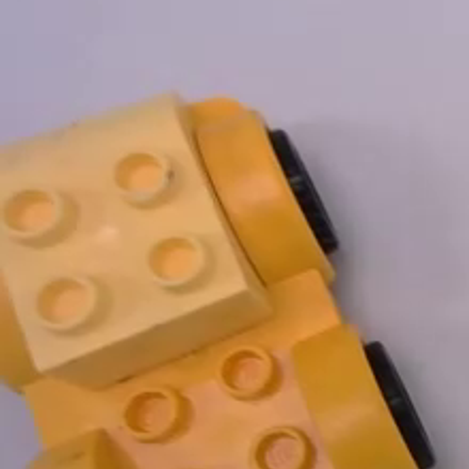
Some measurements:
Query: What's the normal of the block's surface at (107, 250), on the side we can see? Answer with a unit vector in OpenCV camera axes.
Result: [-0.25, -0.32, -0.91]
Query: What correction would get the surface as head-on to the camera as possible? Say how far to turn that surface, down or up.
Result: Turn it 19° down.
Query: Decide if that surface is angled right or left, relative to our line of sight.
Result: Left.
